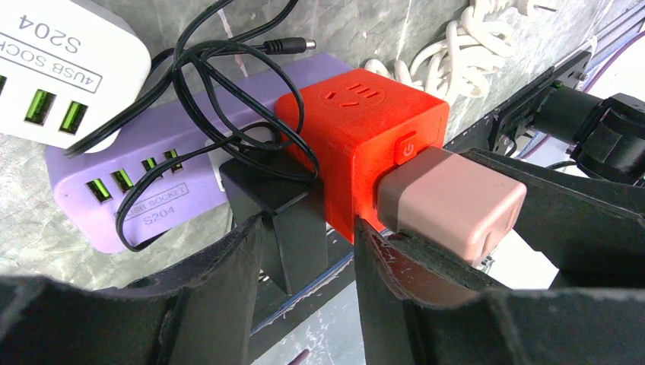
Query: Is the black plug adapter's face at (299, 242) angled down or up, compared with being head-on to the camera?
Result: Down
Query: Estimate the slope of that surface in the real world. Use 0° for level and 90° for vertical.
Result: 7 degrees
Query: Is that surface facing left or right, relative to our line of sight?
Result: Right
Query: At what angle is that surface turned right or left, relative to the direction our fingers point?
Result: 43 degrees right
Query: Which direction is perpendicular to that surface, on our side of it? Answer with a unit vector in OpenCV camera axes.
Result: [0.66, 0.43, -0.61]
